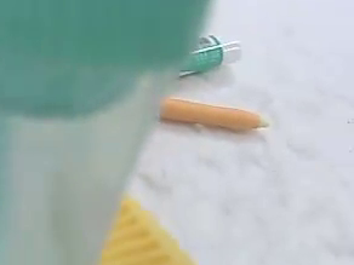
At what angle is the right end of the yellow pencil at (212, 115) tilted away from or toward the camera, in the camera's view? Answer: away by 12°
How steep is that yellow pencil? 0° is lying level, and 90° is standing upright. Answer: 1°
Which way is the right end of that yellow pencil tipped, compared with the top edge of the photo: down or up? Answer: down
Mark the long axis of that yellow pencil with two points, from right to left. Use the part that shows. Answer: (267, 124) and (161, 108)
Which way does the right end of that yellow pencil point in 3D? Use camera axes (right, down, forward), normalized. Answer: (0.98, 0.15, 0.15)
